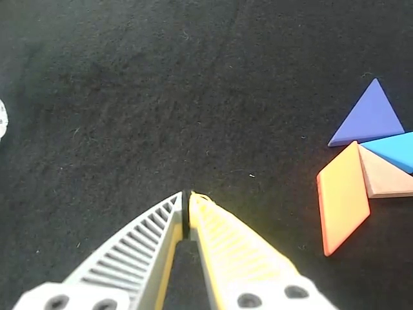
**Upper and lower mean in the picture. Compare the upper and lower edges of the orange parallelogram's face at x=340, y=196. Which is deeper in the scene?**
The upper edge.

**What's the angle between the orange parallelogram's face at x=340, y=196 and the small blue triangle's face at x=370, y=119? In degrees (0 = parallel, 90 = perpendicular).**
5°.

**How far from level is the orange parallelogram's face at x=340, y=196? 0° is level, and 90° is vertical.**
0°.

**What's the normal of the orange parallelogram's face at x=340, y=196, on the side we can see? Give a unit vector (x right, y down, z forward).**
(-0.06, -0.47, -0.88)

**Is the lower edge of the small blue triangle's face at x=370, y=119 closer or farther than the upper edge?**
Closer.

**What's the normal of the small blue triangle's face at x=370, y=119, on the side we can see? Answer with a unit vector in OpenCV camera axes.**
(-0.14, -0.47, -0.87)

